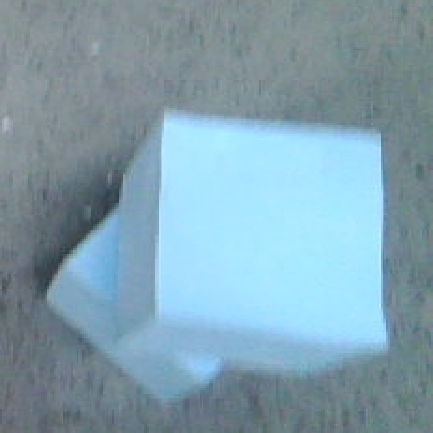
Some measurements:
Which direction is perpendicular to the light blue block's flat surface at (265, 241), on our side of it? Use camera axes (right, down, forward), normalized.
x=0.27, y=-0.31, z=-0.91

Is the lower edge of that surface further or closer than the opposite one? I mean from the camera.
Closer

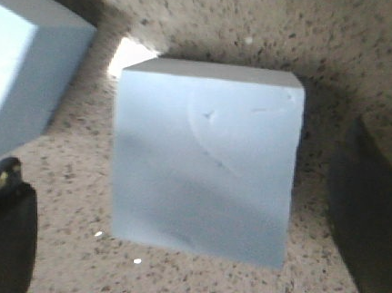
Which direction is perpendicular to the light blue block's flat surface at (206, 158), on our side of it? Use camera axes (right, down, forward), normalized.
x=-0.13, y=0.28, z=-0.95

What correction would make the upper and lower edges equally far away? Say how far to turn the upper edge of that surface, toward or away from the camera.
Turn it away from the camera by 18 deg

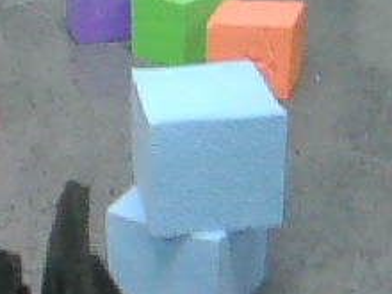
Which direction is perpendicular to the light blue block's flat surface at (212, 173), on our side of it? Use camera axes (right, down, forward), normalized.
x=0.18, y=0.46, z=-0.87

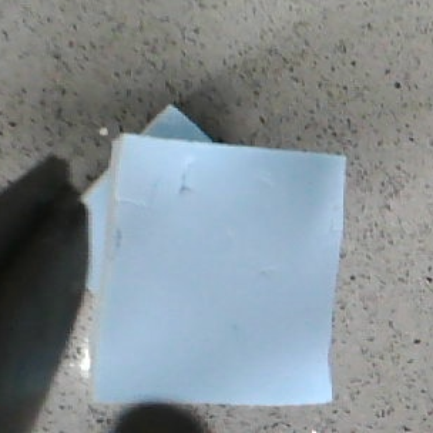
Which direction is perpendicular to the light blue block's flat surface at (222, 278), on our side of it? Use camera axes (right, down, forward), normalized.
x=0.18, y=0.07, z=-0.98

